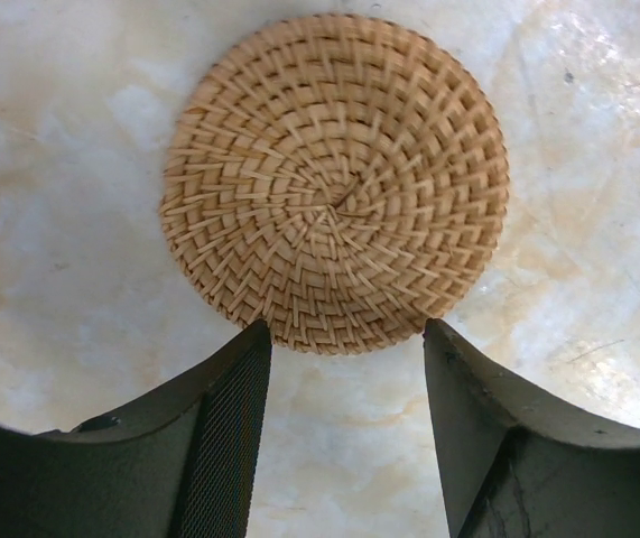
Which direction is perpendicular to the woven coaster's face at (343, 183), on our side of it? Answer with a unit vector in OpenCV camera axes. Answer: [-0.06, 0.33, -0.94]
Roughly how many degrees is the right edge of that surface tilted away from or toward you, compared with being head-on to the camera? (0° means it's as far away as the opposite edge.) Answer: toward by 1 degree
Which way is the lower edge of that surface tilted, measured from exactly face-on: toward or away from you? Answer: away
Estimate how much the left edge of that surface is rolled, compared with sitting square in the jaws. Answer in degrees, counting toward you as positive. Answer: 0
